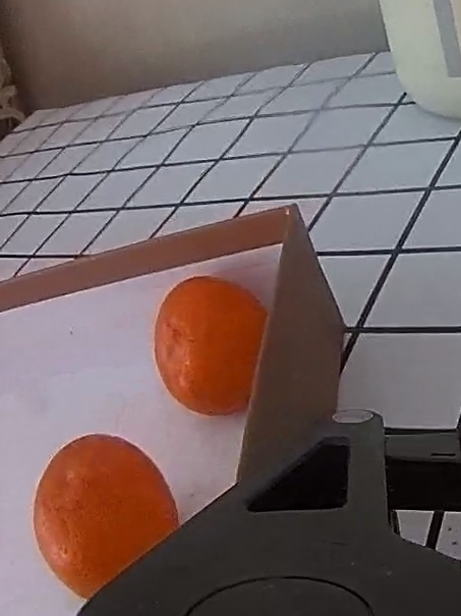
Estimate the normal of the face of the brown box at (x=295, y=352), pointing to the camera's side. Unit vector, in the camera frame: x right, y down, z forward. x=0.89, y=-0.17, z=-0.41
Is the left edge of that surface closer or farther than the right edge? closer
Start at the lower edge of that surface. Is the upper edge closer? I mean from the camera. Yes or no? no
